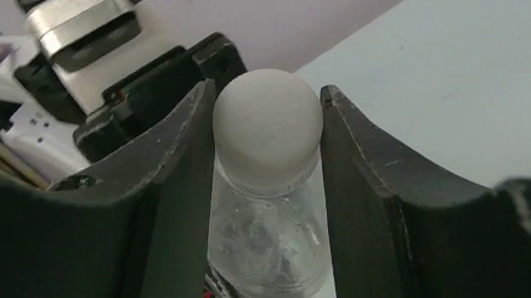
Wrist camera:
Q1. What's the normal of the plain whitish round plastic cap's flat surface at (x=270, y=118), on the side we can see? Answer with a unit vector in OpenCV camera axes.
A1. [0.02, -0.24, -0.97]

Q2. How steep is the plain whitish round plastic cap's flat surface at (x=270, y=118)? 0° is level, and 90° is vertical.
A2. 38 degrees

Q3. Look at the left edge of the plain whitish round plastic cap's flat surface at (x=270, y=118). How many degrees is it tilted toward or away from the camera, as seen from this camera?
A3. 2 degrees toward

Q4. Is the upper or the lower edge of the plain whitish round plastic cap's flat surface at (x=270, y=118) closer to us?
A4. lower

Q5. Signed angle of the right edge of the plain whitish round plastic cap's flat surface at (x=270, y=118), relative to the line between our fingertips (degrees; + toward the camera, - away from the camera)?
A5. -2

